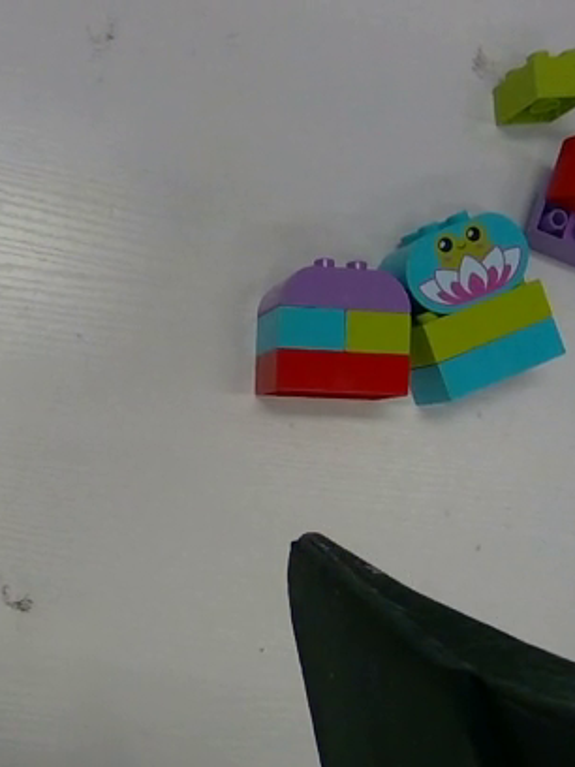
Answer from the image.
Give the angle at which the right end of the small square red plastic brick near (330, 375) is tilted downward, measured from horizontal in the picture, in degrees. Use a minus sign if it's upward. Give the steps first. Ends: right (409, 377); left (256, 373)
Result: 2
